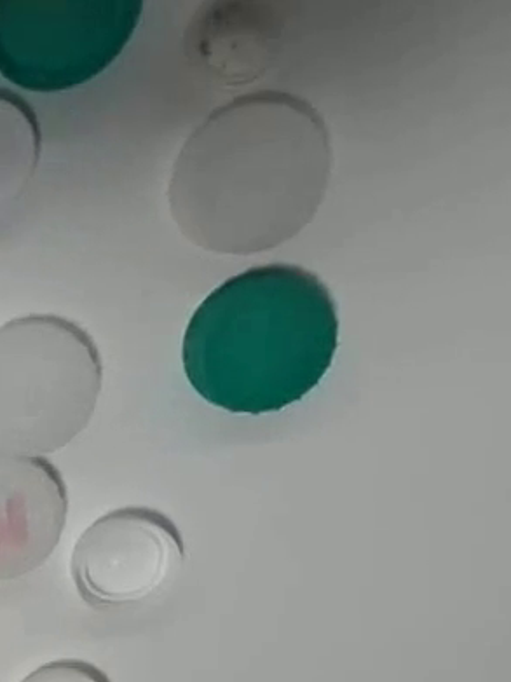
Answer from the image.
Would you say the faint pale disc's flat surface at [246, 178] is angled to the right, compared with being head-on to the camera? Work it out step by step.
Normal (right, down, forward): x=0.29, y=0.18, z=-0.94
Result: Yes.
